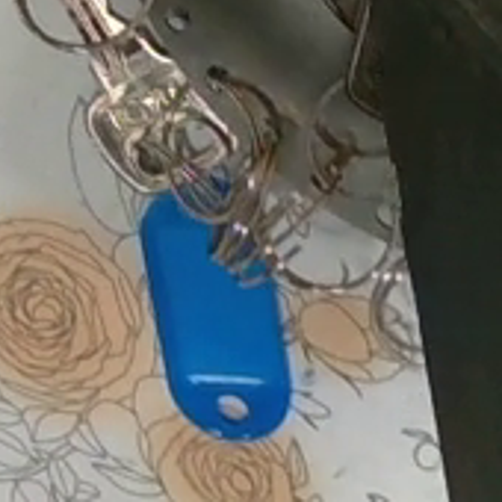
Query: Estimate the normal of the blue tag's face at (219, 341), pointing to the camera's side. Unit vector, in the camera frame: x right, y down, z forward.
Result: x=-0.17, y=0.55, z=-0.82
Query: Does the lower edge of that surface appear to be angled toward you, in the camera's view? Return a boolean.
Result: False
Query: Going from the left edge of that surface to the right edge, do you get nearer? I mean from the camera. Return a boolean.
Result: True
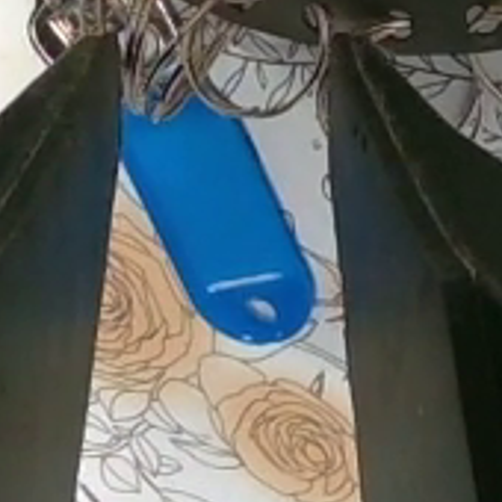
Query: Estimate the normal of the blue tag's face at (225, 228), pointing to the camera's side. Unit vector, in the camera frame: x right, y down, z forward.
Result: x=-0.31, y=0.58, z=-0.75
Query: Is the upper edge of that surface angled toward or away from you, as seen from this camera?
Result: Toward me
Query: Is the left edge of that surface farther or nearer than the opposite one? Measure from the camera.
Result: Farther
